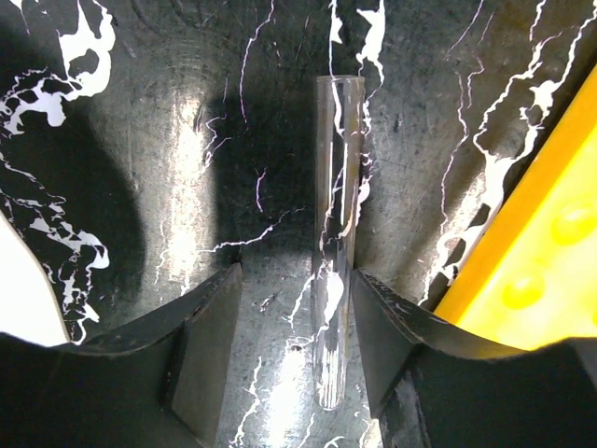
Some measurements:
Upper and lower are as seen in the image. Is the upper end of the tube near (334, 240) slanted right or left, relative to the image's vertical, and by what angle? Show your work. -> Ends: upper (340, 76); lower (328, 409)
Result: Right by 2 degrees.
